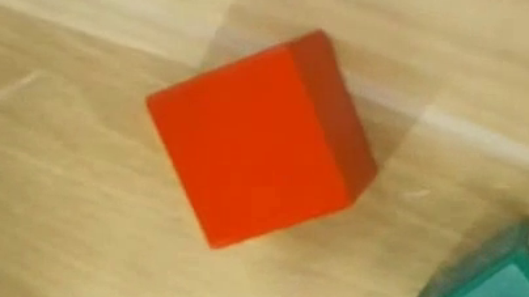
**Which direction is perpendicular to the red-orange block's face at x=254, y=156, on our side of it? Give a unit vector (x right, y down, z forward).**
[-0.30, 0.17, -0.94]

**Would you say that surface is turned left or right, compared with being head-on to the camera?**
left

